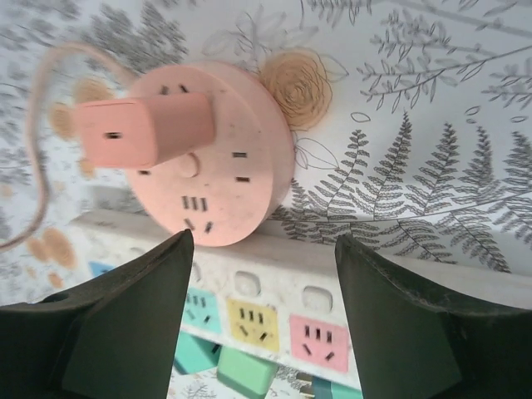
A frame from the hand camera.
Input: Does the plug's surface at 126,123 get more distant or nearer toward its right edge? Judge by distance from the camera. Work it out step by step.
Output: Normal (right, down, forward): [-0.41, 0.36, -0.84]
Result: nearer
